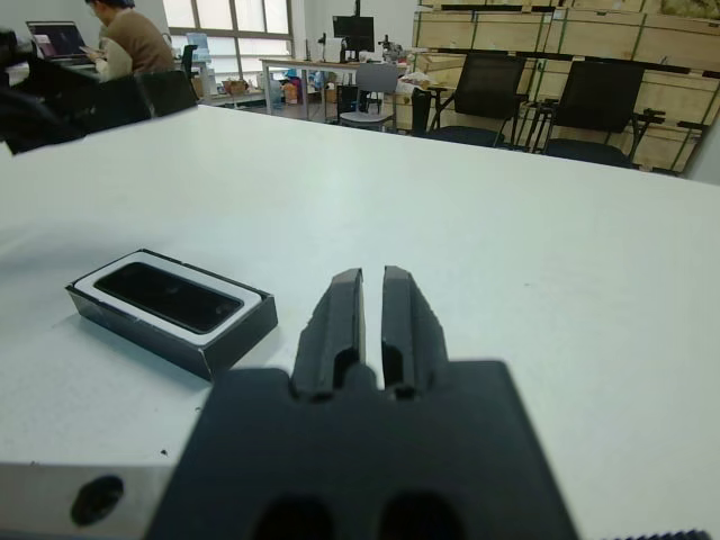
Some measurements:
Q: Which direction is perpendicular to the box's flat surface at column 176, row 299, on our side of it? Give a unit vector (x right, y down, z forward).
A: (0.03, -0.84, -0.54)
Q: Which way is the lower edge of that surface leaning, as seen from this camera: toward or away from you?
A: Toward
